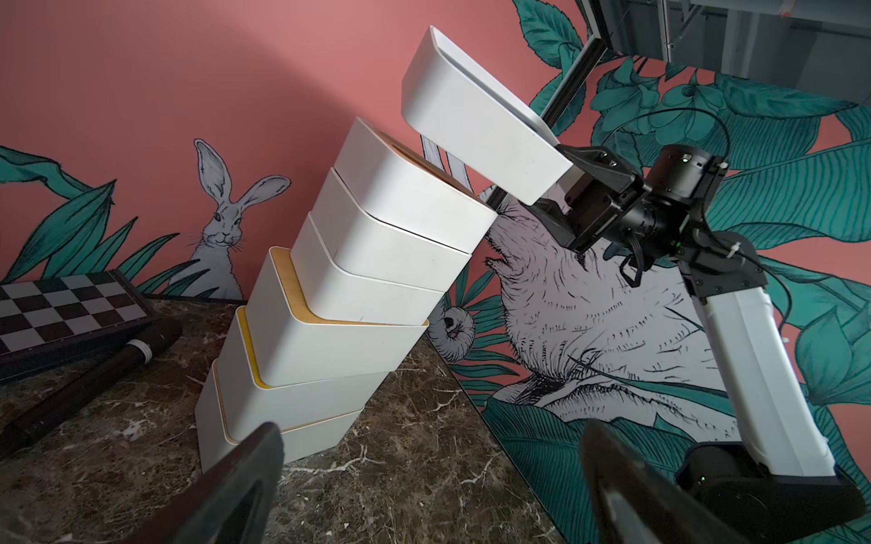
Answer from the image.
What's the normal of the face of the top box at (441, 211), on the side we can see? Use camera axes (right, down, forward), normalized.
x=0.50, y=0.59, z=-0.63
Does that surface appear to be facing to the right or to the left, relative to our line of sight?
To the right.
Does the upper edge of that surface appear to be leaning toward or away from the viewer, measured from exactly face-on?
Toward the viewer.
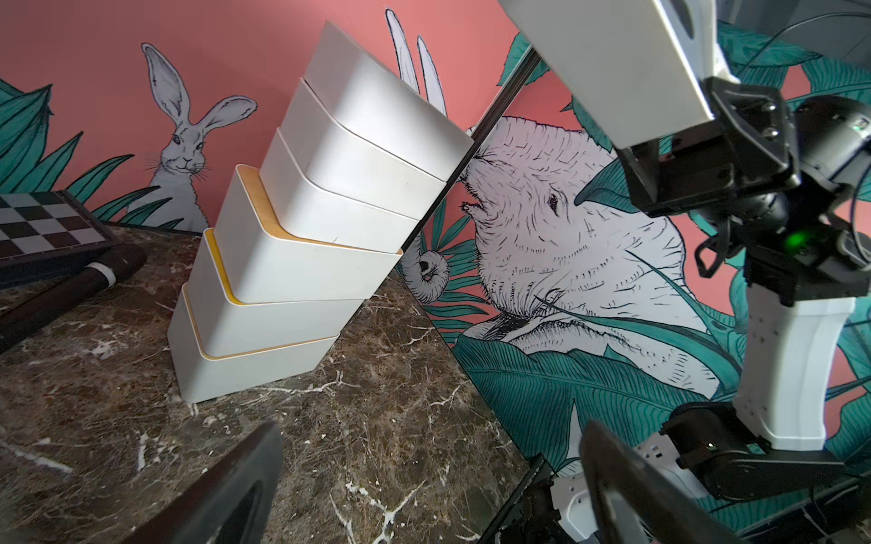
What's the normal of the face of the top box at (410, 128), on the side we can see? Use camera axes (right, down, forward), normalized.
x=0.53, y=0.68, z=-0.50
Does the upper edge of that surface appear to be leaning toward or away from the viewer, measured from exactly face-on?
Toward the viewer.
